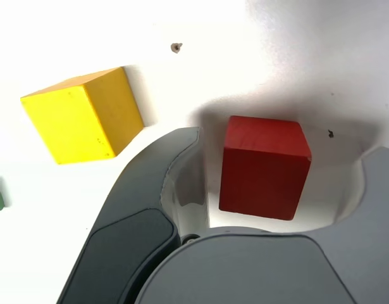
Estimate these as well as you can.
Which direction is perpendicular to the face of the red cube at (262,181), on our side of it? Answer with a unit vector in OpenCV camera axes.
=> x=-0.22, y=0.44, z=-0.87
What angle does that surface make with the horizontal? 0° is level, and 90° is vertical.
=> 3 deg.
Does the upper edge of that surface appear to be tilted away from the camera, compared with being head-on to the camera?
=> Nope.
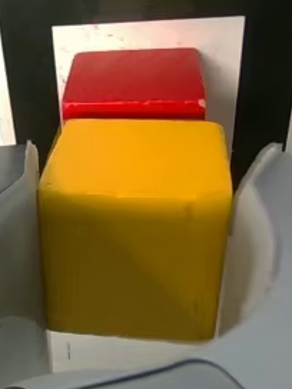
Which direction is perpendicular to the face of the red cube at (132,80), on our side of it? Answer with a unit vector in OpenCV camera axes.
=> x=-0.01, y=-0.82, z=-0.58
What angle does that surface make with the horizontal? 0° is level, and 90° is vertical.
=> 89 deg.
